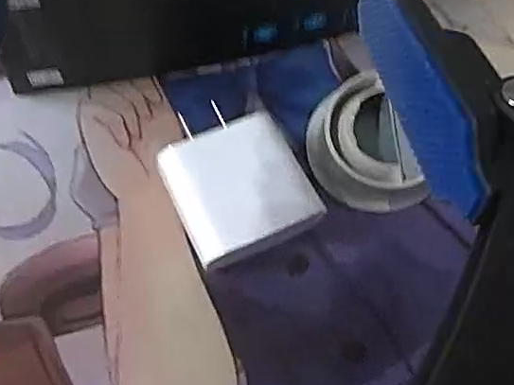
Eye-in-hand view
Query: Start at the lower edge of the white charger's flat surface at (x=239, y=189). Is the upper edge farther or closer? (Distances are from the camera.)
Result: farther
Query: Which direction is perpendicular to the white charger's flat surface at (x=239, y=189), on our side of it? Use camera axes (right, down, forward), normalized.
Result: [0.08, -0.30, -0.95]
